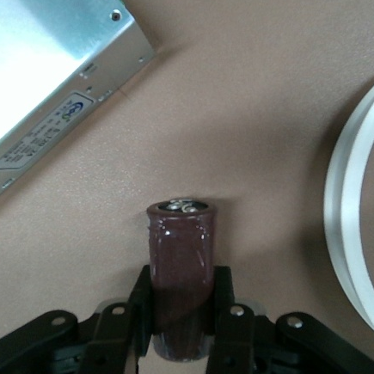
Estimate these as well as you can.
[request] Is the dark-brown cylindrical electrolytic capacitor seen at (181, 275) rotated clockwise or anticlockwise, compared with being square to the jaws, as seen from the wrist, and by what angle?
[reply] Clockwise by 2 degrees
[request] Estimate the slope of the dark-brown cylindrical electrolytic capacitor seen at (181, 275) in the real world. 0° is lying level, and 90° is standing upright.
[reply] 4 degrees
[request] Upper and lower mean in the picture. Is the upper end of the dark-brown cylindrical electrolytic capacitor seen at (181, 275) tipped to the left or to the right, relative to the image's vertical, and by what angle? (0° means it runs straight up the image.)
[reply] Right by 1 degree
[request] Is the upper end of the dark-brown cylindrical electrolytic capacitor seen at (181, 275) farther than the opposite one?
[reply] No
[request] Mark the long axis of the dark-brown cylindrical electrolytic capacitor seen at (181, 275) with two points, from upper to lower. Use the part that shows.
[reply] (182, 199) and (181, 361)
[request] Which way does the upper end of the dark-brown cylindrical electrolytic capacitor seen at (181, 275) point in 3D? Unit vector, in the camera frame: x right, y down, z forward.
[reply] x=0.01, y=-0.99, z=-0.13
